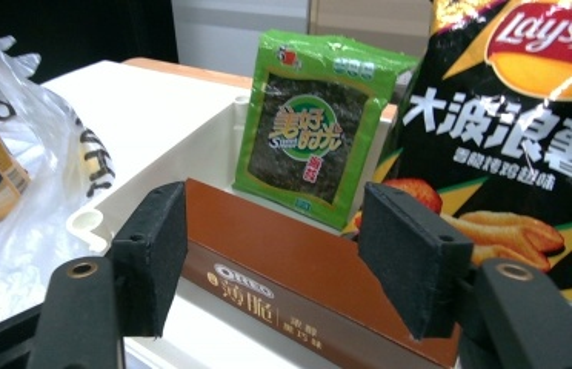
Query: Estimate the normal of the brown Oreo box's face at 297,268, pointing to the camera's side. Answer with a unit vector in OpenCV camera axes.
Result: (0.02, -0.76, -0.65)
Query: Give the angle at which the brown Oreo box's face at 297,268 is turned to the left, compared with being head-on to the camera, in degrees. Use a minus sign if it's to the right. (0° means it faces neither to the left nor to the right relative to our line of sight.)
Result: -4
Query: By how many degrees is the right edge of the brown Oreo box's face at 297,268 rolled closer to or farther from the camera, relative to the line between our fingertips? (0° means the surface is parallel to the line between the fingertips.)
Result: Closer by 4 degrees
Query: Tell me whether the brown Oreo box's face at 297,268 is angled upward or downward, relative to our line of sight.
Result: Up
